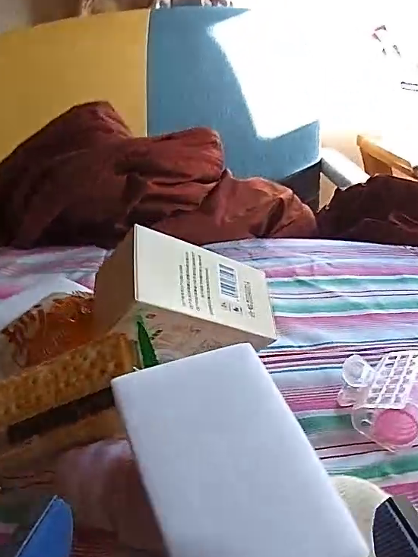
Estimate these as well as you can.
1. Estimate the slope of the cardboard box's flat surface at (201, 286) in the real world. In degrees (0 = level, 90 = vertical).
44°
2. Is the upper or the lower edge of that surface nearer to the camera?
lower
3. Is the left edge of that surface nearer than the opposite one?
yes
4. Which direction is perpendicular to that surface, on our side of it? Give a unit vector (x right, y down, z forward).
x=0.60, y=-0.50, z=-0.62
